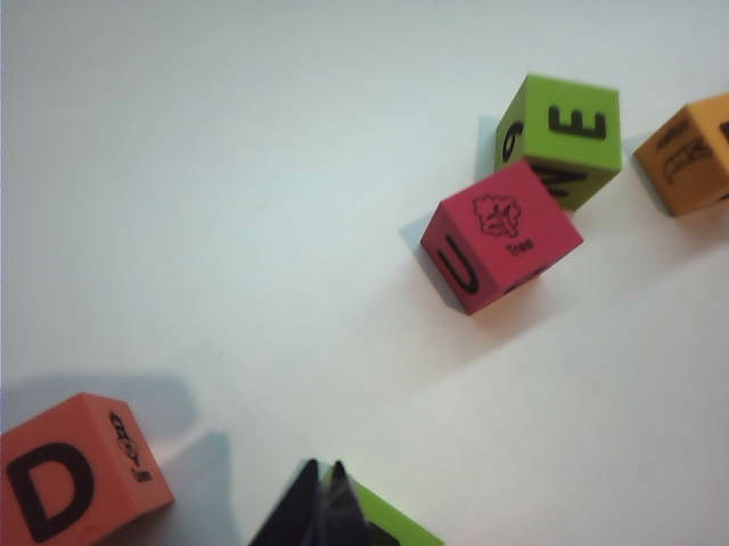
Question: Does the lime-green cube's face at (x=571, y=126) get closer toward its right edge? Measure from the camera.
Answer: No

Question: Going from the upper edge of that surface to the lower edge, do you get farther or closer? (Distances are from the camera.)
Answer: Closer

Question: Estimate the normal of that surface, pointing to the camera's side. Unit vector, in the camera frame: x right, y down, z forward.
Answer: [0.10, -0.32, -0.94]

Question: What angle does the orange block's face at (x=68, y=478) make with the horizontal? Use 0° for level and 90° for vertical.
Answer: 1°

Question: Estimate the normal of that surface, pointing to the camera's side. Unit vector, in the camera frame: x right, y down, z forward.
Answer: [0.11, -0.33, -0.94]

